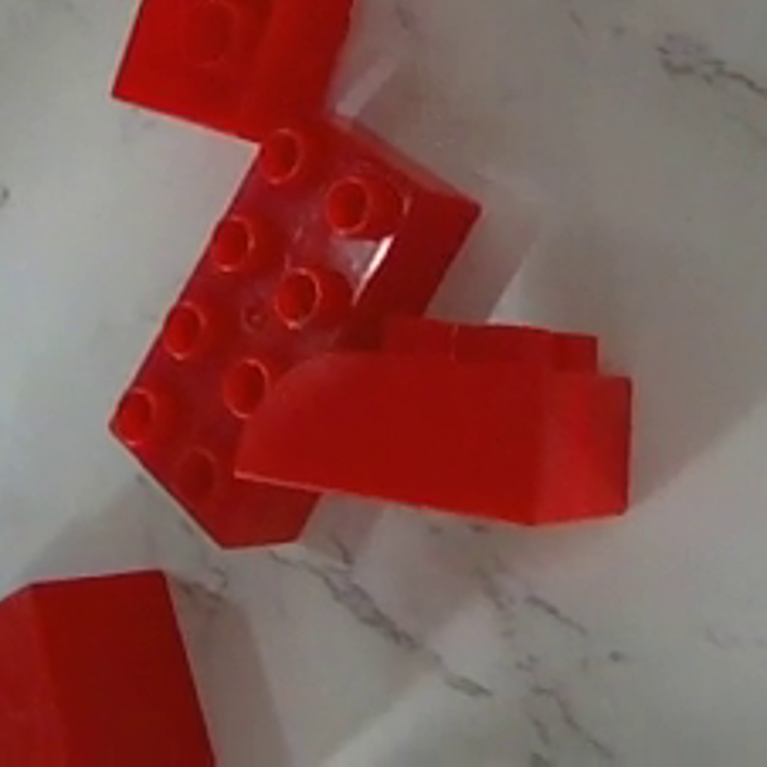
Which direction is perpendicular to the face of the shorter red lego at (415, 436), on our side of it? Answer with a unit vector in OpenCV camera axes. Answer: (-0.51, -0.03, -0.86)
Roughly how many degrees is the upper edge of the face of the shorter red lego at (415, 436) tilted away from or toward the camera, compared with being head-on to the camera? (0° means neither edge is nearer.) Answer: 0°
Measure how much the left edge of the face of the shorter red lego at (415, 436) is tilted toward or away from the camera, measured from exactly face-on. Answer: Away by 29°
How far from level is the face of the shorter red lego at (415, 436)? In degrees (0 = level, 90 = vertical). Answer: 2°
